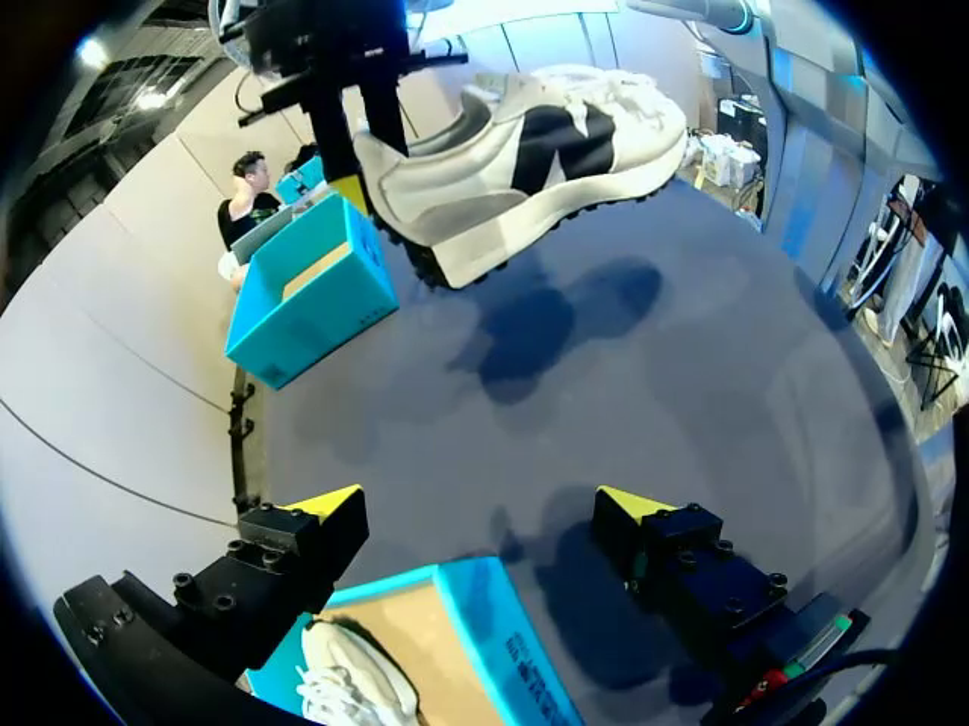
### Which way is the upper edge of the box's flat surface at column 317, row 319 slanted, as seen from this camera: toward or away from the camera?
toward the camera

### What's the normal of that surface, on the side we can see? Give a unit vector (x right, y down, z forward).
(0.40, 0.73, -0.56)

